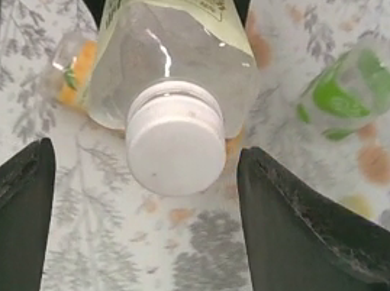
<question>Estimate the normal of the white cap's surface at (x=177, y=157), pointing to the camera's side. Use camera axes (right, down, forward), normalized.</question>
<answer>(0.06, 0.55, -0.83)</answer>
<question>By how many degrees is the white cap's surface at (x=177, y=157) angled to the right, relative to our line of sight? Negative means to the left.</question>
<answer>2</answer>
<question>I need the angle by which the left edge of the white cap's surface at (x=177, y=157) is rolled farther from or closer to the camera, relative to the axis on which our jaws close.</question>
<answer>0 degrees</answer>
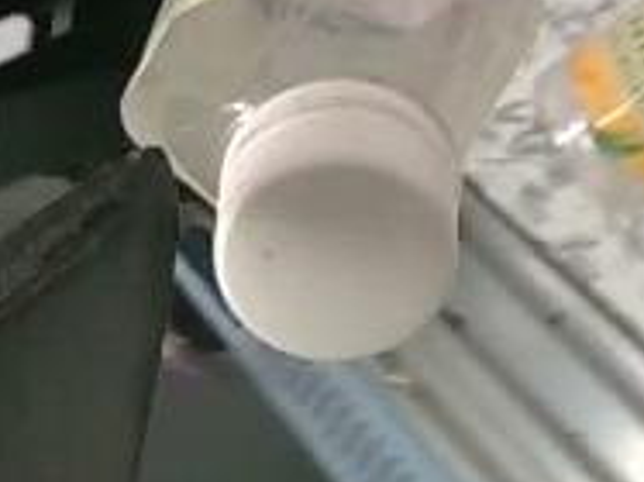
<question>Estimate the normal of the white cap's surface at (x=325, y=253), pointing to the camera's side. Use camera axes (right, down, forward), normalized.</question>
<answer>(0.00, 0.47, -0.88)</answer>
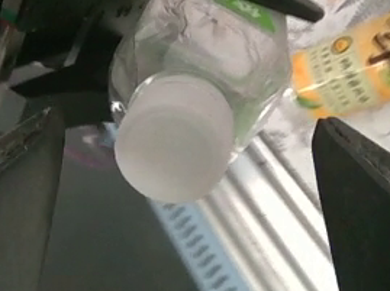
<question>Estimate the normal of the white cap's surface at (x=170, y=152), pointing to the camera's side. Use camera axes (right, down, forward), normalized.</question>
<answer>(-0.08, 0.39, -0.92)</answer>
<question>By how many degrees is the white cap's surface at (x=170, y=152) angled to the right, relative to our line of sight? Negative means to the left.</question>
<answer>-8</answer>
